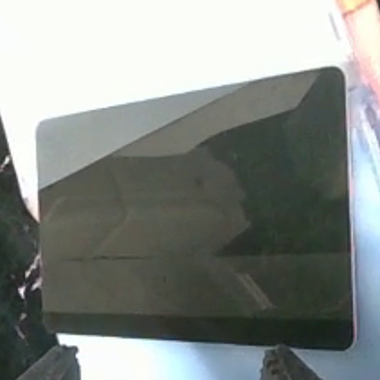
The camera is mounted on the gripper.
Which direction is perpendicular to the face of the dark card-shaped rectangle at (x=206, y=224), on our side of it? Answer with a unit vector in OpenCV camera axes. [-0.57, -0.01, -0.82]
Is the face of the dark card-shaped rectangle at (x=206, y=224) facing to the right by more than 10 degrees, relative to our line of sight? no
